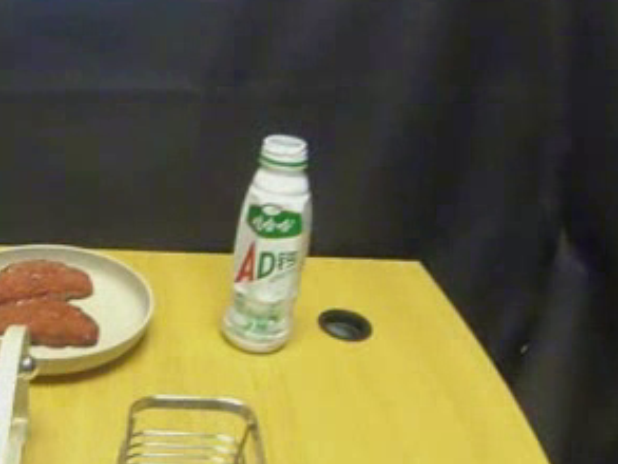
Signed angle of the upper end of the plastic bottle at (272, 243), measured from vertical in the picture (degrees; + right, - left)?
9

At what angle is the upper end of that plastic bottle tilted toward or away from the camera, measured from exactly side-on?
18 deg toward.

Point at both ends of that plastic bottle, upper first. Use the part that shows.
(285, 135) and (250, 351)

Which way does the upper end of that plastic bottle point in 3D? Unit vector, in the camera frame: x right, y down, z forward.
x=0.17, y=-0.95, z=-0.27

